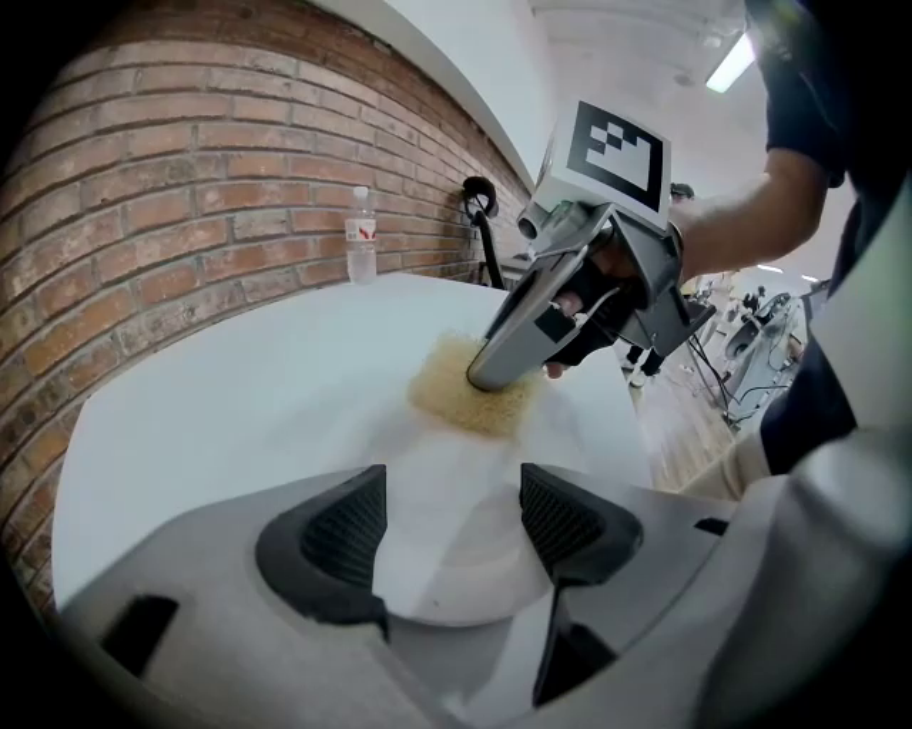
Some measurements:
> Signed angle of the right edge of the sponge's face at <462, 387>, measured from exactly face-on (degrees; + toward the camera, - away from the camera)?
1
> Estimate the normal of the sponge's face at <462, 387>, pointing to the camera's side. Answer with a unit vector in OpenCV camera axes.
[-0.05, -0.09, -0.99]
